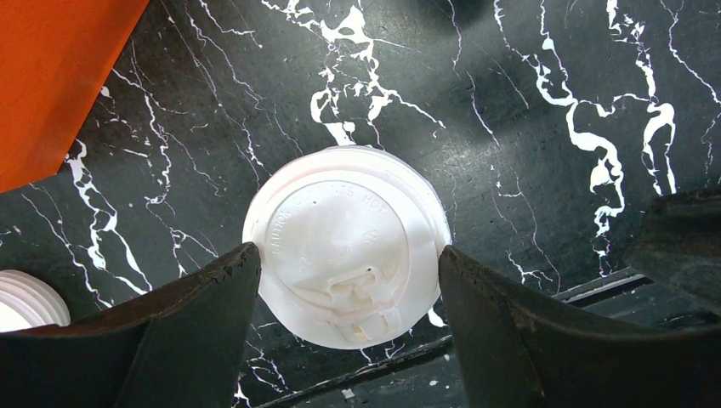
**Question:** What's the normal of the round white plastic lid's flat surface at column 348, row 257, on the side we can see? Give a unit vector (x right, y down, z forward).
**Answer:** (-0.05, 0.27, -0.96)

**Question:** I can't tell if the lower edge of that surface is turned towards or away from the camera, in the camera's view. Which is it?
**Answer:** Away from the camera.

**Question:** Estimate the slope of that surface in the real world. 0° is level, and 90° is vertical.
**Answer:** 3 degrees.

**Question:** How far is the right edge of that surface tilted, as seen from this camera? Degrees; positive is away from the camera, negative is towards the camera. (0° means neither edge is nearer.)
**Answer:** -5

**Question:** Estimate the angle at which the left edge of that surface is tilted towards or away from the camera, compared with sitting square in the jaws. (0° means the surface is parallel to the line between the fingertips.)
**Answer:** 4 degrees away from the camera.

